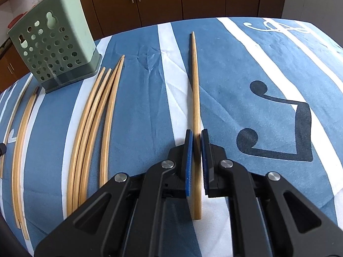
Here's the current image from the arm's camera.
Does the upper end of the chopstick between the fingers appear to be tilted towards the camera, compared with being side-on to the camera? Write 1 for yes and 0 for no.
0

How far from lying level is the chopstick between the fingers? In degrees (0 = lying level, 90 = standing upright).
1°

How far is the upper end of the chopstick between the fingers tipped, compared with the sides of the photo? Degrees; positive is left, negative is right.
1

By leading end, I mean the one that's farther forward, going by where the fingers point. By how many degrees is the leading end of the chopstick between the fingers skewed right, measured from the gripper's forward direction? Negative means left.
-2

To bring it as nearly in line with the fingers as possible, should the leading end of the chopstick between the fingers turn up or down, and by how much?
turn it 36° down

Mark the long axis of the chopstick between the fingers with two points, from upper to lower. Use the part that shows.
(194, 31) and (198, 219)

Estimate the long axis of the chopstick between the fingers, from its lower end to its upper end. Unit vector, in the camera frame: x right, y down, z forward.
[0.07, -0.89, 0.45]

